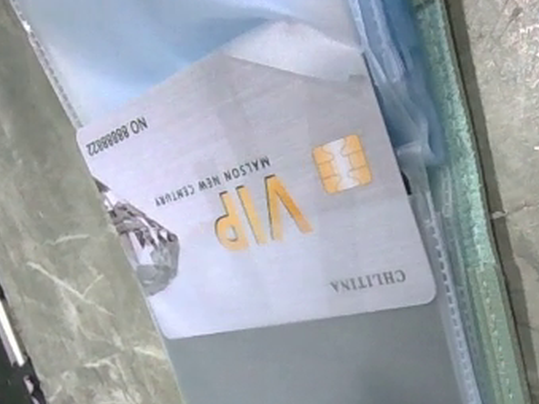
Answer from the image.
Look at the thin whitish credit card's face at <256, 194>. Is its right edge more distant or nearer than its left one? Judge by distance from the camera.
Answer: Nearer.
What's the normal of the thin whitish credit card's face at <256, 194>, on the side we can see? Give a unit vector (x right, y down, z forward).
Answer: [-0.67, 0.22, -0.71]
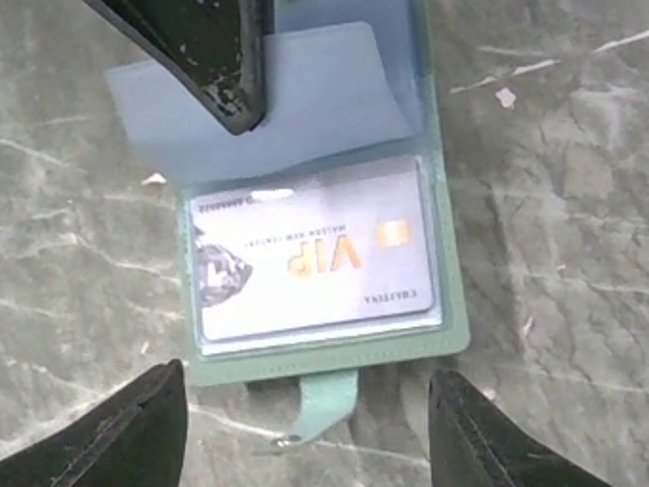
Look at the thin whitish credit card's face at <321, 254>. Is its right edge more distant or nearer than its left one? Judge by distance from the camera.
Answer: Nearer.
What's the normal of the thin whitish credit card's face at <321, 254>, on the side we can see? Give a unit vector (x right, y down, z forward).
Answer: [-0.26, -0.09, -0.96]
